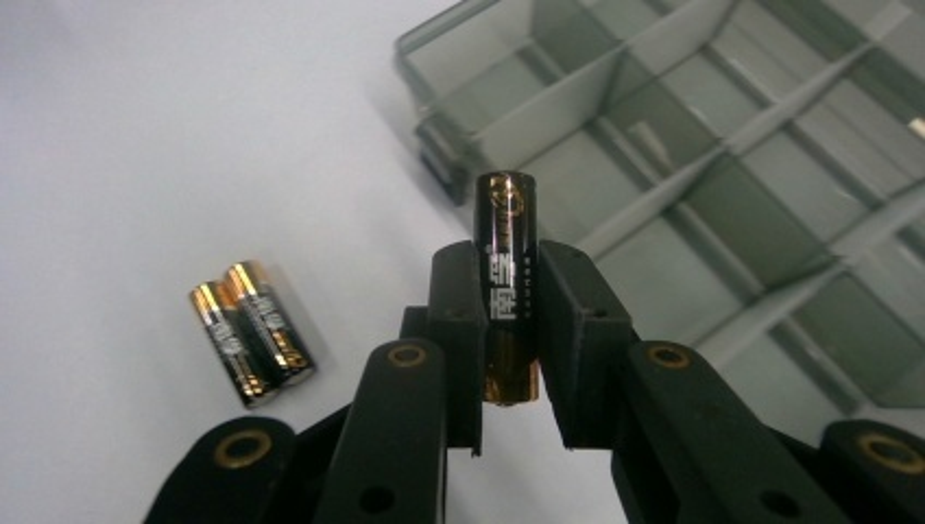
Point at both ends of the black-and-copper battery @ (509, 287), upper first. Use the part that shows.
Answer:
(505, 172) and (512, 404)
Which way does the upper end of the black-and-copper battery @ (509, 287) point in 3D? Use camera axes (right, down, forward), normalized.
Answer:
[-0.01, -0.99, 0.15]
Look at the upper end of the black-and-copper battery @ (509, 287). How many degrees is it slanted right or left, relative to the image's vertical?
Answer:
2° left
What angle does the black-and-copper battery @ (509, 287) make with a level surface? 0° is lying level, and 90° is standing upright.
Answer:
8°
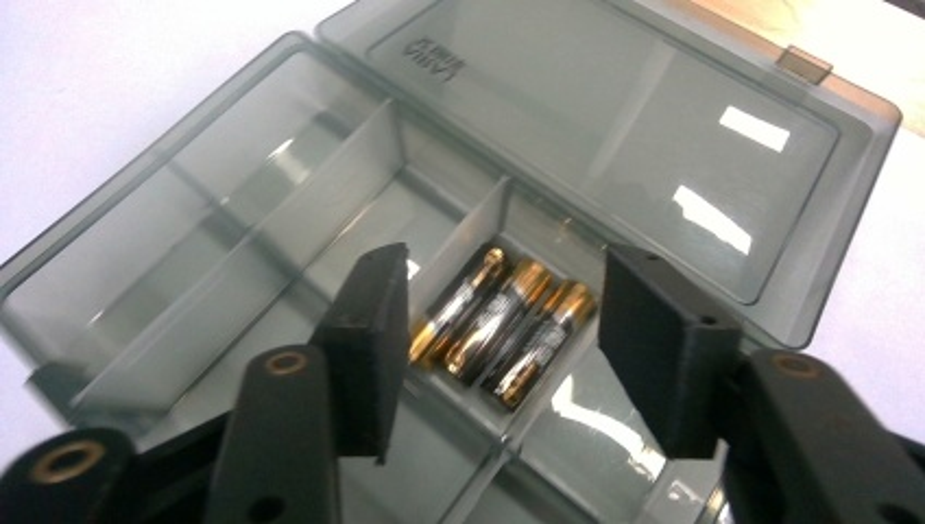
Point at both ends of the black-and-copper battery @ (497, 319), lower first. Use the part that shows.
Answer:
(450, 371) and (543, 266)
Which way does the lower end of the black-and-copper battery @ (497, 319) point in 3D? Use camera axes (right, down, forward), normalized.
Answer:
[-0.67, 0.71, -0.23]
